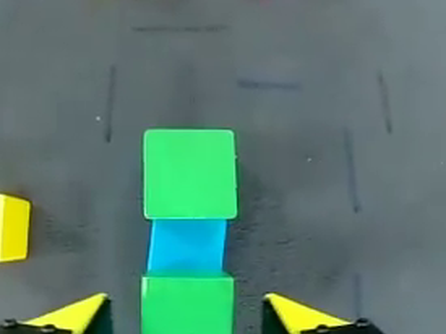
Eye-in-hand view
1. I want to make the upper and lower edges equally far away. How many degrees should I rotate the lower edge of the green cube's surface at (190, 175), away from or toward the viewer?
Turn it away from the viewer by 8°
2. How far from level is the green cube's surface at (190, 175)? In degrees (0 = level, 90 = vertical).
2°
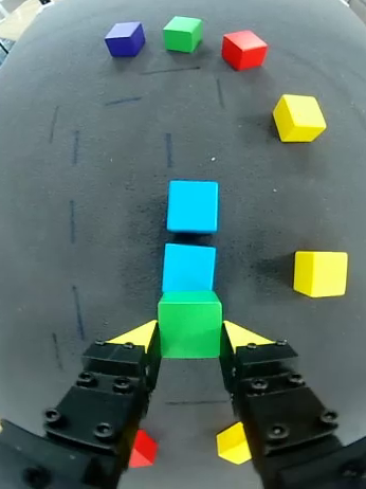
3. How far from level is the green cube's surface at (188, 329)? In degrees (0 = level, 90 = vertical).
0°
